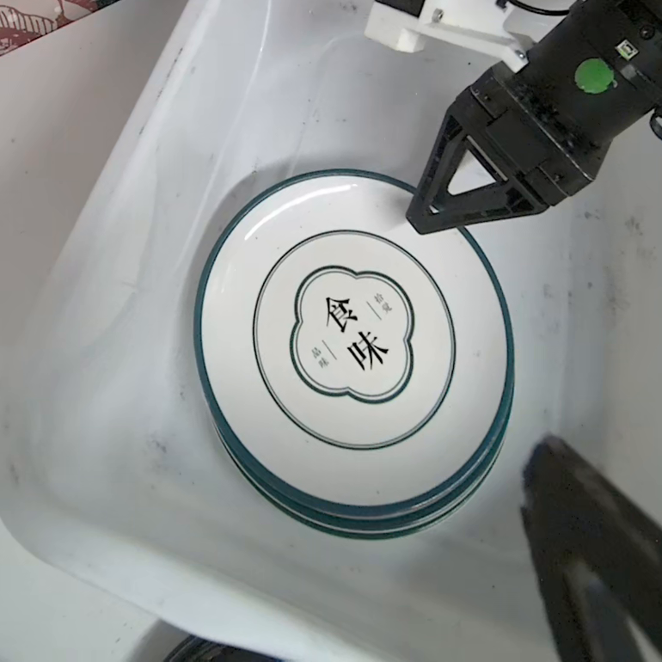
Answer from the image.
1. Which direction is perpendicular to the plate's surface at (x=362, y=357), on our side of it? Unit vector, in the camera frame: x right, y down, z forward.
(0.13, -0.22, -0.97)
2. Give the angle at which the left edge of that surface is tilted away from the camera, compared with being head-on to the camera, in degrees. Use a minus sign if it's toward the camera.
-10
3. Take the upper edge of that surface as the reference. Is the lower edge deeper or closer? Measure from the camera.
closer
